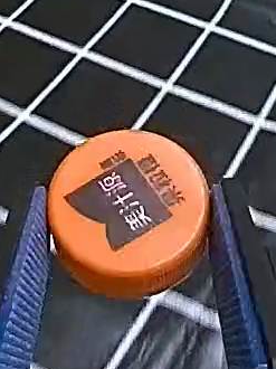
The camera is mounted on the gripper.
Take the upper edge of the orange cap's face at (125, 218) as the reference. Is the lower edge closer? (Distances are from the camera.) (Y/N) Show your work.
Normal (right, down, forward): (0.08, -0.51, -0.85)
Result: Y

